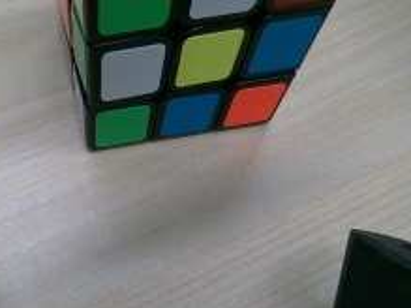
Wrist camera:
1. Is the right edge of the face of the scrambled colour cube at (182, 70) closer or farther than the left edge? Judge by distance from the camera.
farther
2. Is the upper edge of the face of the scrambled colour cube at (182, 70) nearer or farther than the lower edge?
nearer
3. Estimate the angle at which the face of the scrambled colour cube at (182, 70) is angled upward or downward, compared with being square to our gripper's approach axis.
downward by 41°
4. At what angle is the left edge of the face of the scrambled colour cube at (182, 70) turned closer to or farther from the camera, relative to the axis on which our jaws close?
closer to the camera by 11°
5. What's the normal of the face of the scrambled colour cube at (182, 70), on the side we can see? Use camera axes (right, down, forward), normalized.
(0.32, 0.75, -0.58)
